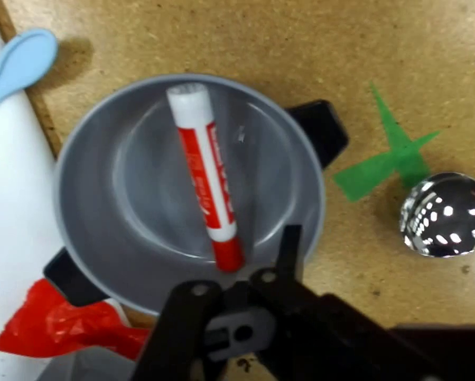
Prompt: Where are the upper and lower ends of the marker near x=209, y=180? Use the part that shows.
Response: x=185, y=83 and x=233, y=271

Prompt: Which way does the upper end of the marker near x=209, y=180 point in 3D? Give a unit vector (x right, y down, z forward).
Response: (-0.16, -0.79, -0.59)

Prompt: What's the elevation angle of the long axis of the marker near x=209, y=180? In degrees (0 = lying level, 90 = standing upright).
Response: 20°

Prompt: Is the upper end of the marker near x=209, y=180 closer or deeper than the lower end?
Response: closer

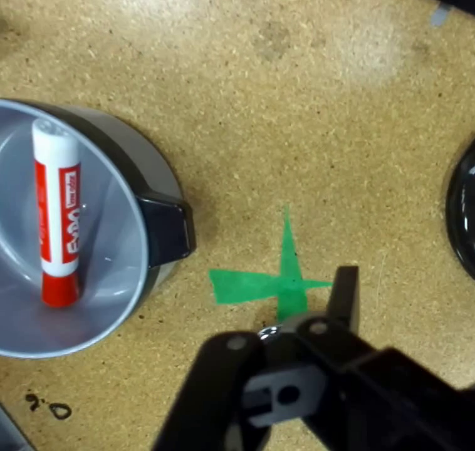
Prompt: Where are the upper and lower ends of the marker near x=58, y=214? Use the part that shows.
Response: x=55, y=120 and x=61, y=307

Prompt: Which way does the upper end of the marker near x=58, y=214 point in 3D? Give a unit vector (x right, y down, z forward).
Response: (0.17, -0.76, -0.63)

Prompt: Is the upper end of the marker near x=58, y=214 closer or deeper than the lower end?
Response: closer

